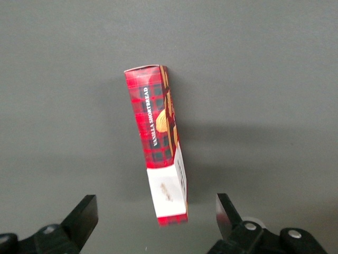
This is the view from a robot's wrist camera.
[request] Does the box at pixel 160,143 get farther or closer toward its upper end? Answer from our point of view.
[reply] Closer.
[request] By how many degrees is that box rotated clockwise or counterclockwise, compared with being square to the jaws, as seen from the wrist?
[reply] 9 degrees counterclockwise.
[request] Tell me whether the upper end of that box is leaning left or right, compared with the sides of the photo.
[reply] Left.
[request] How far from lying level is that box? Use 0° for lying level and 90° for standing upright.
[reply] 1 degree.
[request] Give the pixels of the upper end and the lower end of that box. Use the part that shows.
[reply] 145,65 and 176,223
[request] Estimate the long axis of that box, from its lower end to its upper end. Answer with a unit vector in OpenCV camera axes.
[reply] x=-0.17, y=-0.96, z=-0.23
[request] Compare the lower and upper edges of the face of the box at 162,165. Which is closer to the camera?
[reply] The upper edge.
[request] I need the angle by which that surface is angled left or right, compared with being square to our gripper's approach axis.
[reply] 3 degrees right.
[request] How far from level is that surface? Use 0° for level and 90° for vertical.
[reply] 5 degrees.
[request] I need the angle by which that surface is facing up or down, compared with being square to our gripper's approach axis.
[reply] 6 degrees down.
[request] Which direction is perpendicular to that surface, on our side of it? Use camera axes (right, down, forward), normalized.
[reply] x=0.05, y=0.26, z=-0.96
